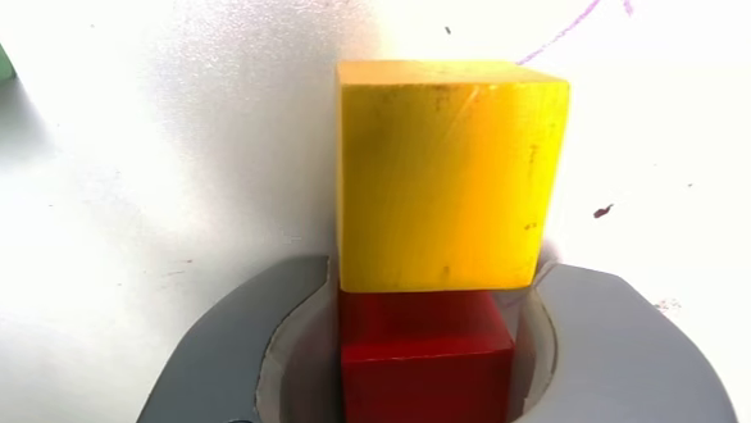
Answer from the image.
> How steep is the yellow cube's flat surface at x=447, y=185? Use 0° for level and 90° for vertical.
3 degrees.
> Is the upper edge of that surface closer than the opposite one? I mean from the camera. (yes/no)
Yes.
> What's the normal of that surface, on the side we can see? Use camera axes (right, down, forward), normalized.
x=0.06, y=0.33, z=-0.94
